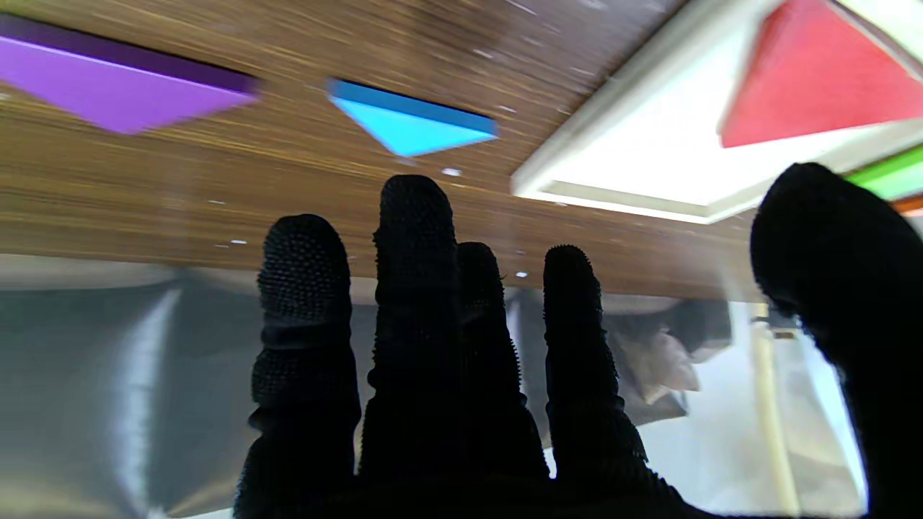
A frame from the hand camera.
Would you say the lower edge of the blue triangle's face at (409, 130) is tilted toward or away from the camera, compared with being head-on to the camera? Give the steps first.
Normal (right, down, forward): [0.04, 0.96, -0.27]
Result: Away from the camera
